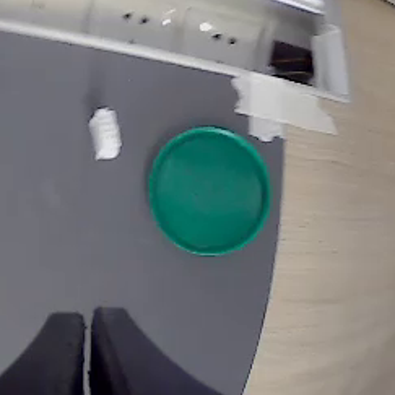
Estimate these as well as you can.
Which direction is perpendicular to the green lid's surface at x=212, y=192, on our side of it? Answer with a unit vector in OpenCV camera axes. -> (0.32, -0.17, -0.93)
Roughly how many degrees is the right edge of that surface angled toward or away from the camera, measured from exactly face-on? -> 21 deg away from the camera
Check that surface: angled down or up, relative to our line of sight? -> Up
